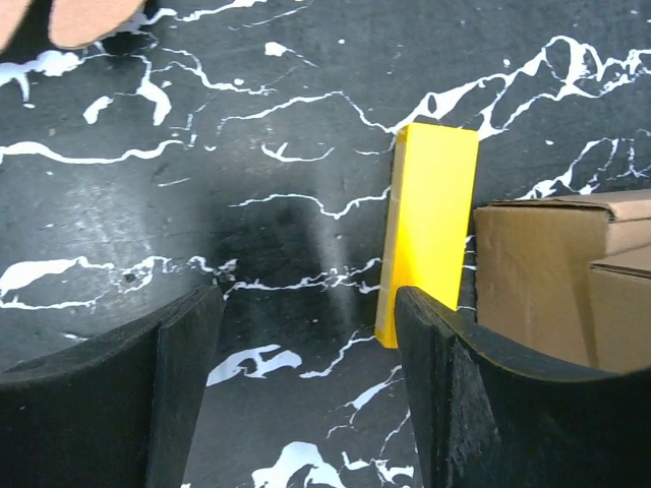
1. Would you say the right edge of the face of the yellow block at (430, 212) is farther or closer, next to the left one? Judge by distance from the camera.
farther
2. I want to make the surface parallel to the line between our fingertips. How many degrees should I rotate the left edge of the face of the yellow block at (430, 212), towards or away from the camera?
turn it 9 deg away from the camera
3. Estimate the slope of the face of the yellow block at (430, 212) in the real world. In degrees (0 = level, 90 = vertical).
1 deg
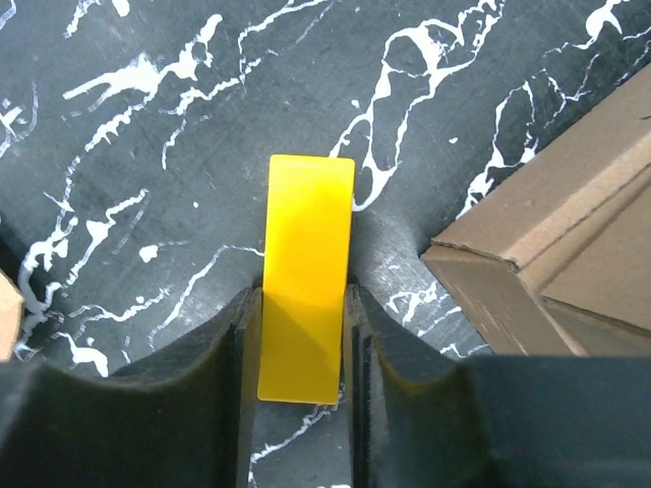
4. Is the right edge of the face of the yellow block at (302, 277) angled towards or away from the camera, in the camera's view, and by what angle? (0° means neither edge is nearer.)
3 deg towards the camera
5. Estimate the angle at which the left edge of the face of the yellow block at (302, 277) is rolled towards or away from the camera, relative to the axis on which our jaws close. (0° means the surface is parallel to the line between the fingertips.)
2 deg away from the camera
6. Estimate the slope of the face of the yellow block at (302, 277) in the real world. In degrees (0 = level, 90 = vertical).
1 deg
